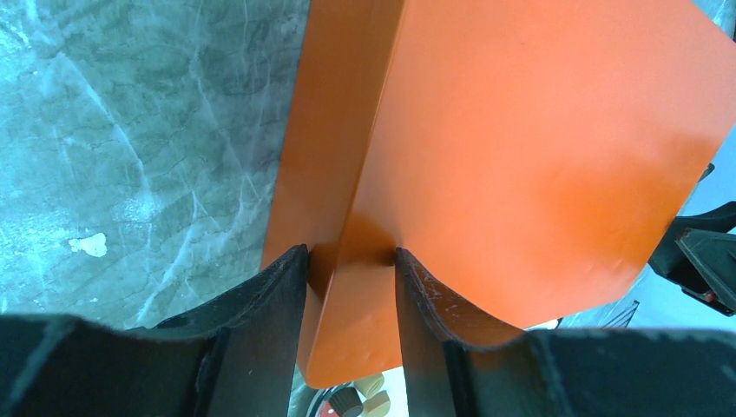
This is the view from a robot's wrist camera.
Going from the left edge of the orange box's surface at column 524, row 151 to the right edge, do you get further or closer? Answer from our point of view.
further
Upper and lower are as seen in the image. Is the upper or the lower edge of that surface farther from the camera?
the lower edge
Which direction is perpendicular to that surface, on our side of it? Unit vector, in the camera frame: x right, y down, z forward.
x=0.51, y=0.42, z=-0.75
